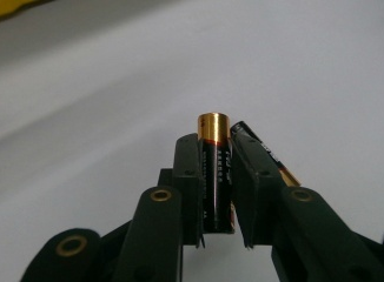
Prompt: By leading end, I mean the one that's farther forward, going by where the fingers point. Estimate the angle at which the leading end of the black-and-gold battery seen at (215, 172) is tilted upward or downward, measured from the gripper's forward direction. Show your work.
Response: Ends: upper (212, 113); lower (218, 233)
Axis, lower to upper (right, down, forward): x=-0.01, y=-0.91, z=0.42
Fingers: x=-0.01, y=-0.30, z=0.95
Result: upward by 48°

